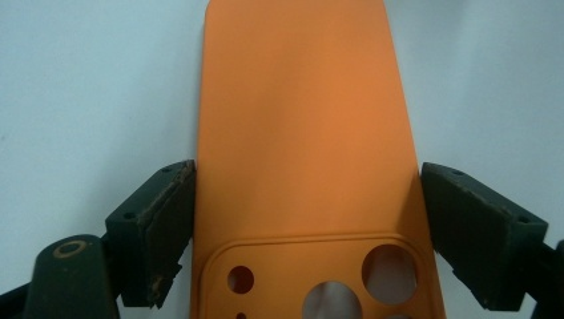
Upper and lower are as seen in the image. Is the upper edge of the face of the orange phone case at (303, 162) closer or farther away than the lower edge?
Farther away.
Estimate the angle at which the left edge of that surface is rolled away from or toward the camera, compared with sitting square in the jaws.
0°.
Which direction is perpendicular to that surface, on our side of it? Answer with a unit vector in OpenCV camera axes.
[0.01, -0.35, -0.94]
